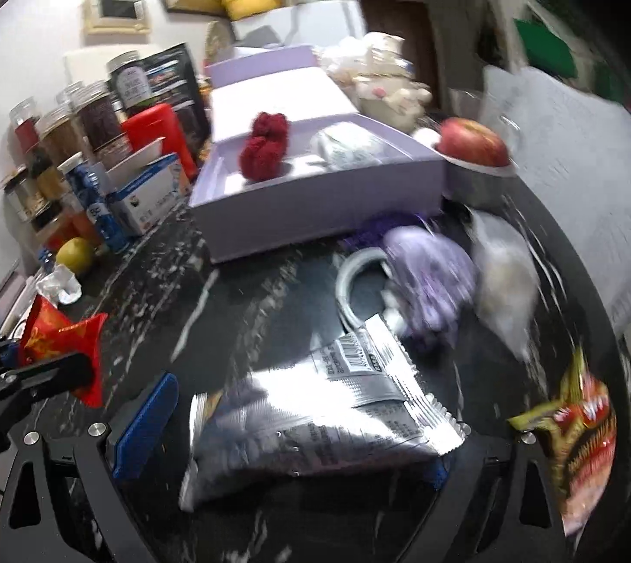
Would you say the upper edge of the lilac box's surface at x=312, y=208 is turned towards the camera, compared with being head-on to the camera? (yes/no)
yes
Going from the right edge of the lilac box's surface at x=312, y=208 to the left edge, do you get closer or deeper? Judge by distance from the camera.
closer
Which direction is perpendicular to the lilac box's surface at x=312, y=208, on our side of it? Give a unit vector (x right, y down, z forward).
(0.20, 0.65, -0.73)
